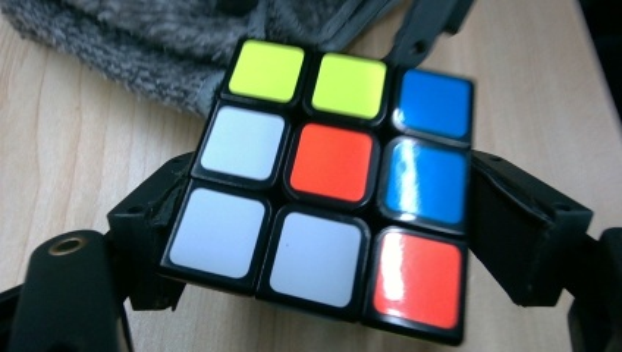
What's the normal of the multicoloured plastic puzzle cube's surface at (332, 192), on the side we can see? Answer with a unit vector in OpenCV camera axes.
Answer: (0.01, -0.33, -0.94)
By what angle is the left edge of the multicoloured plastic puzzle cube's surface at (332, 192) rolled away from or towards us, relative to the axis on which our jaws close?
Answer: 0°
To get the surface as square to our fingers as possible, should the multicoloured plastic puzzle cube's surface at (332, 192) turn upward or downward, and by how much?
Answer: turn it 37° down
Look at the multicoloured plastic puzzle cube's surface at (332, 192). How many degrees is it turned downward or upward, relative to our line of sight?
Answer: 16° up
